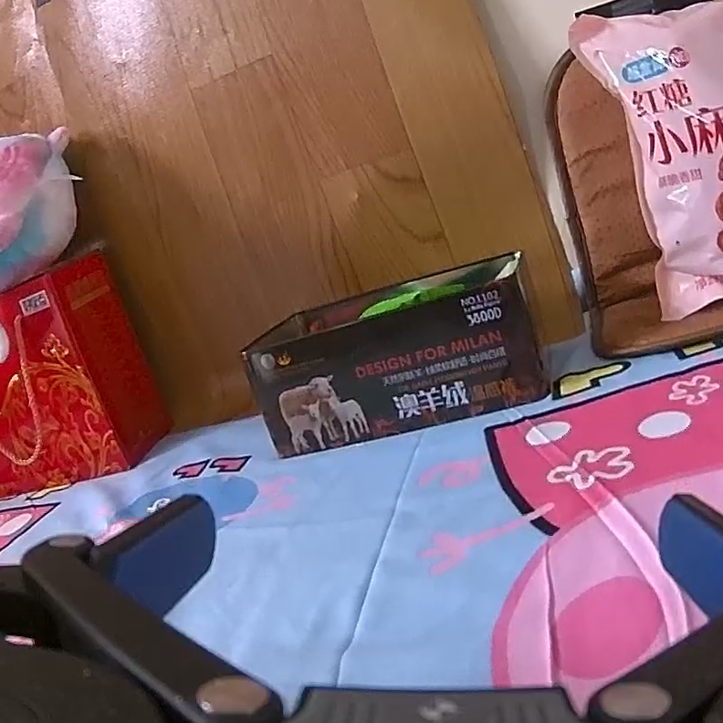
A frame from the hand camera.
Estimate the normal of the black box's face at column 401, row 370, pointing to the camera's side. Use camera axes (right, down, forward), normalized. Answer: x=-0.26, y=0.29, z=-0.92
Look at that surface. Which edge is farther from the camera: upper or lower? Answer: The lower edge.
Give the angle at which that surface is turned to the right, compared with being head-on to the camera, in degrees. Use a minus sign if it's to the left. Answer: -12
